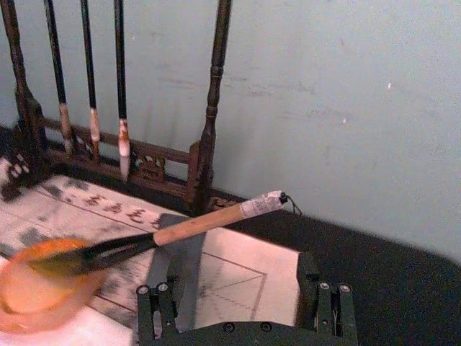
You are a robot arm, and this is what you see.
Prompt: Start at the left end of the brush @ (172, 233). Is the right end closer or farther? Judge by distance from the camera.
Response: Closer

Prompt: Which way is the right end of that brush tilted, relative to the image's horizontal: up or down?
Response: Up

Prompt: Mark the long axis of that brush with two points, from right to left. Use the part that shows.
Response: (286, 196) and (31, 278)

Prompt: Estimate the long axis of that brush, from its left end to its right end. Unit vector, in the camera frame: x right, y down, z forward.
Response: (0.92, -0.33, -0.22)

